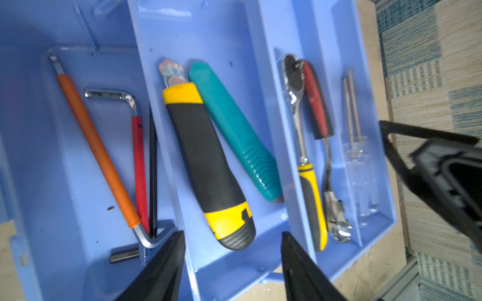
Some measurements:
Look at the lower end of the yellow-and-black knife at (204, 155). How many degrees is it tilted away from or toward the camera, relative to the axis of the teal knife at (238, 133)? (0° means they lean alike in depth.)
Toward by 4°.
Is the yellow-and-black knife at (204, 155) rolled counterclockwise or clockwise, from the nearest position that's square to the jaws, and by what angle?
Counterclockwise by 24°.
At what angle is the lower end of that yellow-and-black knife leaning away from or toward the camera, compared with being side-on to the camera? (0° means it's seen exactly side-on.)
Away by 2°.
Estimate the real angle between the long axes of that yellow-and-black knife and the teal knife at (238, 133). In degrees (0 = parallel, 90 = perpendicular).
14°.
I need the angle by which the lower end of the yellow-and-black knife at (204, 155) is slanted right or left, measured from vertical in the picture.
Right by 21°.
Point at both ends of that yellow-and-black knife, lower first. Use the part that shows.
(241, 249) and (166, 59)
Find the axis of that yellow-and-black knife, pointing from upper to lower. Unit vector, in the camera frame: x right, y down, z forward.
x=0.38, y=0.92, z=0.09
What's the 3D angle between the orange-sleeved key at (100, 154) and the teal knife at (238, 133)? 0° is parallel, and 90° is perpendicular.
12°.
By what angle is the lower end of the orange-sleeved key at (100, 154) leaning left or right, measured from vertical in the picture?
Right by 26°.
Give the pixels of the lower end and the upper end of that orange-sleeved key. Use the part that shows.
(136, 226) and (58, 68)
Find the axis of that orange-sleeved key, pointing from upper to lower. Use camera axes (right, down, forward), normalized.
x=0.38, y=0.91, z=0.16
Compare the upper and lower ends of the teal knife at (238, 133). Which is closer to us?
Upper.
